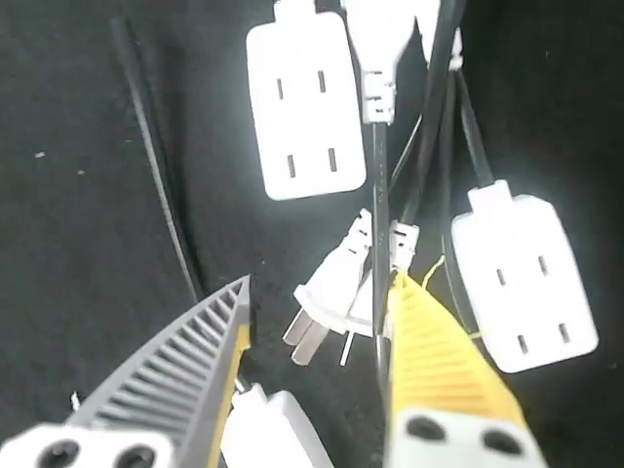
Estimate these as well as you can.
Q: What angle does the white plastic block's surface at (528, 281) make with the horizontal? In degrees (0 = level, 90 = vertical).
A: 6 degrees
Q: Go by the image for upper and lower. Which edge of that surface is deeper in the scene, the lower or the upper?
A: the lower edge
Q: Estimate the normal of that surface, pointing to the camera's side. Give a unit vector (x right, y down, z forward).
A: [-0.17, 0.12, -0.98]
